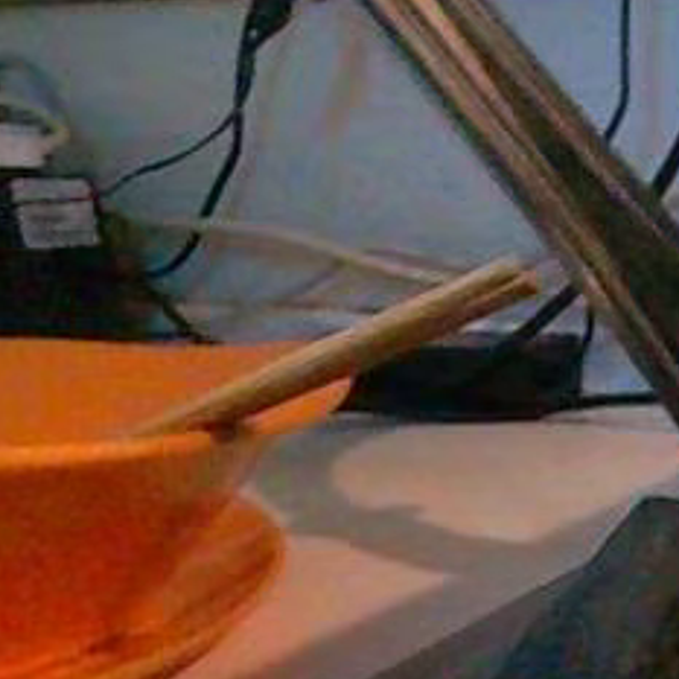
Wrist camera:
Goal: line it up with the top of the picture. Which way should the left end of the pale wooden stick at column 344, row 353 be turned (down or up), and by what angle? Turn it 23 degrees up.
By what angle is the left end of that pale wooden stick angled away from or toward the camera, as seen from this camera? 38 degrees away.
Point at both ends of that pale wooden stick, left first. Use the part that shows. column 134, row 443 and column 531, row 272
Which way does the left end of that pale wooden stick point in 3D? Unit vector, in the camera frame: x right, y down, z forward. (-0.72, 0.36, 0.60)
